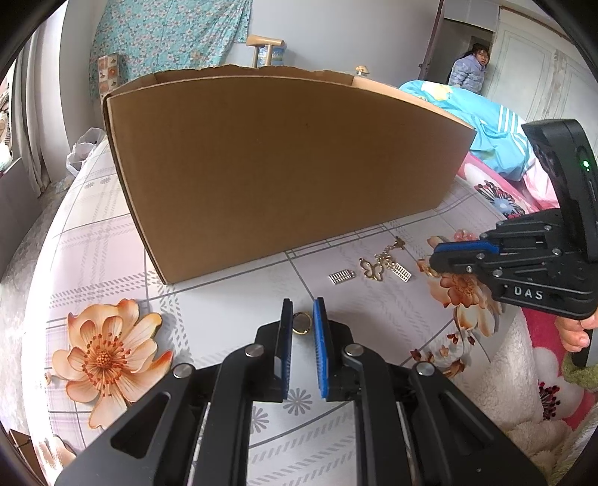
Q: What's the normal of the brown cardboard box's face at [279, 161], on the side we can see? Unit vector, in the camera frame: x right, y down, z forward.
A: [0.45, 0.71, -0.54]
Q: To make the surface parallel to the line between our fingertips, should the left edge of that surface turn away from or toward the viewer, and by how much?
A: turn it away from the viewer by 26 degrees
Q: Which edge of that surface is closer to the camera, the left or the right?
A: left
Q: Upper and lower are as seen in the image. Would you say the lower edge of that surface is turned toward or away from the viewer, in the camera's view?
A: away
